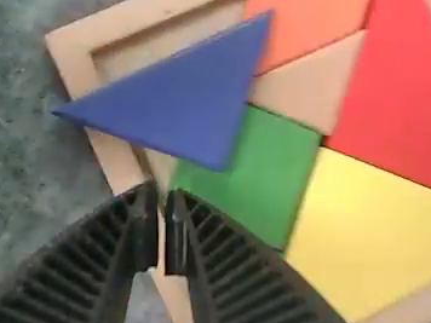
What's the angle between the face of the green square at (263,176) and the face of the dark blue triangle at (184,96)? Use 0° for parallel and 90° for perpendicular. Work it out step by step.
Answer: Normal (right, down, forward): [0.11, 0.06, -0.99]
Other normal: [0.18, -0.05, -0.98]
Result: 8°
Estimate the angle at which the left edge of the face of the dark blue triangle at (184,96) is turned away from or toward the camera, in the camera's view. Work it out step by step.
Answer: Normal (right, down, forward): [0.18, -0.05, -0.98]
Result: 8° toward
